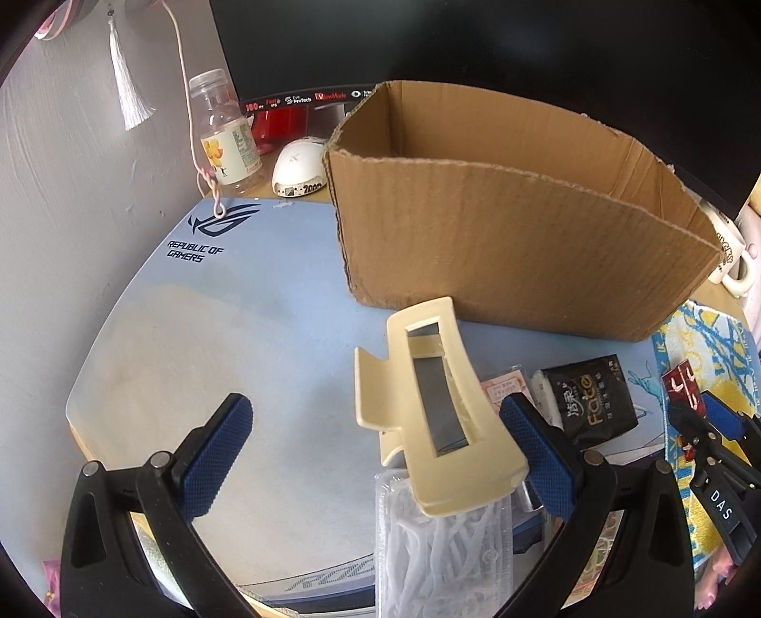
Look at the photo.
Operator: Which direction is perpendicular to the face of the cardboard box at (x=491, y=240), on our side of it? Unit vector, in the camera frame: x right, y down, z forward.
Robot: (-0.21, 0.83, -0.51)
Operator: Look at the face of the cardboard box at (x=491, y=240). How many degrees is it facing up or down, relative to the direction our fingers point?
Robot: Down by 44°
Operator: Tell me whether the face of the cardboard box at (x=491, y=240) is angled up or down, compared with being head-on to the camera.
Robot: Down
